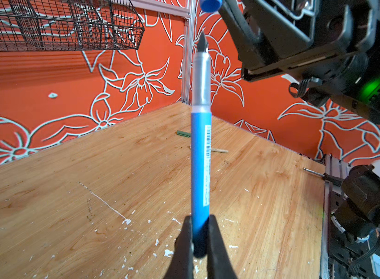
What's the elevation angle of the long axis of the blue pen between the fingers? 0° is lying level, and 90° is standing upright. 64°.
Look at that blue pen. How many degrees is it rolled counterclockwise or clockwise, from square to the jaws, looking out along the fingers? 1° clockwise.
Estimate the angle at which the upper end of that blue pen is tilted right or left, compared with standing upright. 8° left.
